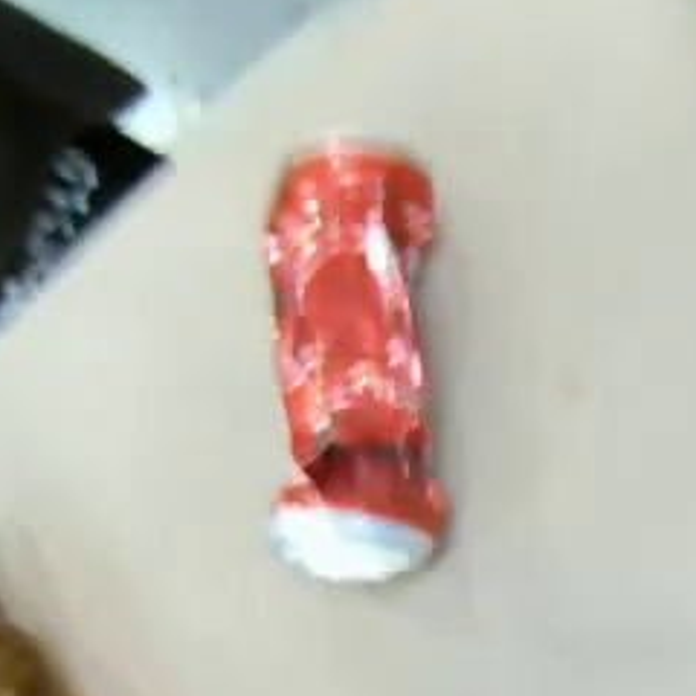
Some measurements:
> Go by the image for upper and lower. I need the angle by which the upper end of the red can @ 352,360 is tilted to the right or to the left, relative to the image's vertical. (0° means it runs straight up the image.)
3° left
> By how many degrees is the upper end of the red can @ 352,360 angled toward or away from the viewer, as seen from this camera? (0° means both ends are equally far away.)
22° away
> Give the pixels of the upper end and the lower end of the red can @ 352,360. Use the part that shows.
345,140 and 369,581
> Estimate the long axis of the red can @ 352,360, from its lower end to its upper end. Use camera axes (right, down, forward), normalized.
[-0.06, -0.93, 0.37]
